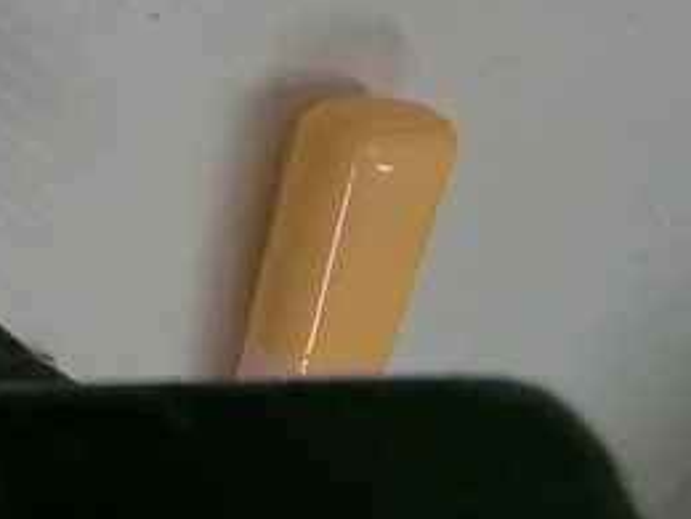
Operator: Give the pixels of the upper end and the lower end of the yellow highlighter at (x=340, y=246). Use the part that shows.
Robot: (x=382, y=93) and (x=297, y=399)
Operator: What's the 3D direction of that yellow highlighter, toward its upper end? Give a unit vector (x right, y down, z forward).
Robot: [0.25, -0.87, -0.43]
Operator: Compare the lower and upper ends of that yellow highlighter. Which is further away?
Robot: The lower end
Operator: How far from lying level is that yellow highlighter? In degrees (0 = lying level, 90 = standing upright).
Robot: 0°
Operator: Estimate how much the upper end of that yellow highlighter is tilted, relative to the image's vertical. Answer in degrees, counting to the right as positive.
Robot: 16
